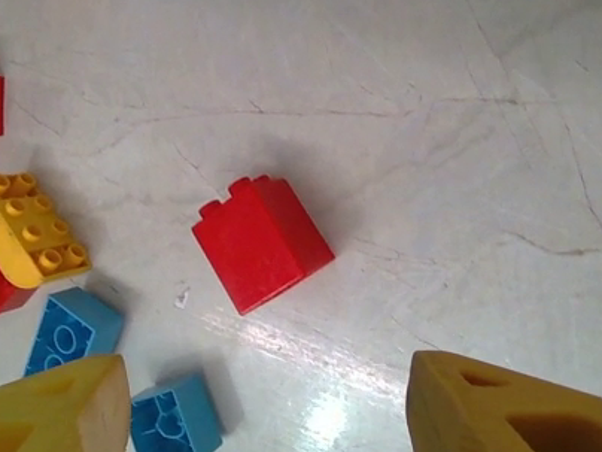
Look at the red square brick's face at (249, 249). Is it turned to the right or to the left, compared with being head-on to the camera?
To the left
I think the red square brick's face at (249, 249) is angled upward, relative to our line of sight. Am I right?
No
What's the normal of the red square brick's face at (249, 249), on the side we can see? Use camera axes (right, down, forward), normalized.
x=-0.39, y=0.12, z=-0.91
